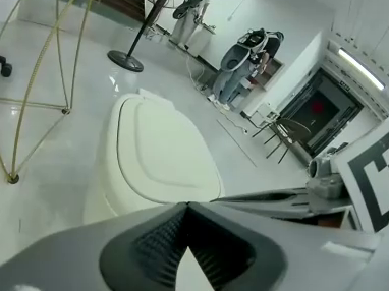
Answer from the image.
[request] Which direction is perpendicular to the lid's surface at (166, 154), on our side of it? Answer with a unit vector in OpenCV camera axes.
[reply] [0.61, -0.61, -0.51]
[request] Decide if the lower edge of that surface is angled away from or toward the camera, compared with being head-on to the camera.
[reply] Toward.
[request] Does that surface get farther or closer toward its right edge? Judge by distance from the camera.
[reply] Farther.
